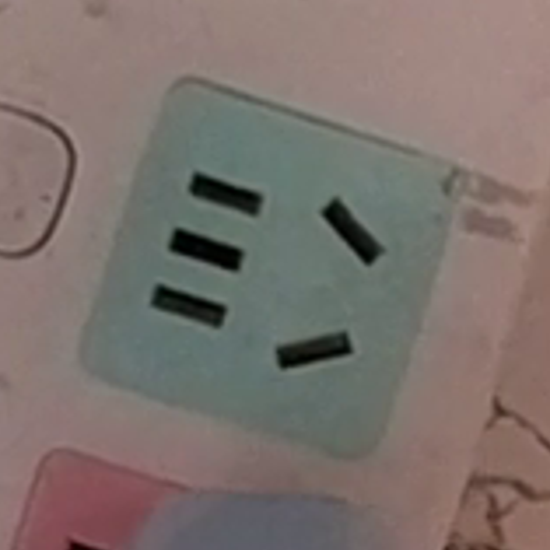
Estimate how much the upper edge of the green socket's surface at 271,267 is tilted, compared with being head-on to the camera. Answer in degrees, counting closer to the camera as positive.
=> 0
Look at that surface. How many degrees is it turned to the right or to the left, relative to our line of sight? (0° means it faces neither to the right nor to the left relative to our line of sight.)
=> 6 deg to the right
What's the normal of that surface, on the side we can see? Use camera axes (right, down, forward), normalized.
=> x=0.11, y=0.00, z=-0.99
